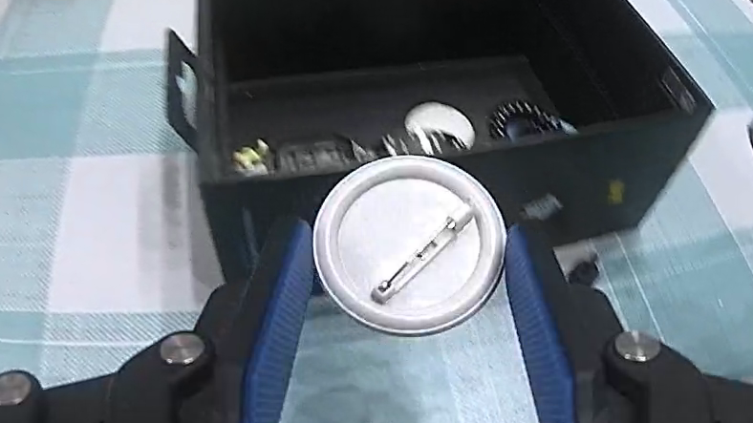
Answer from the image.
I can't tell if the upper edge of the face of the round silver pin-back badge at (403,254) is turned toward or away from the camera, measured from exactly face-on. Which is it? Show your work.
Normal (right, down, forward): (0.04, -0.43, -0.90)
Result: away
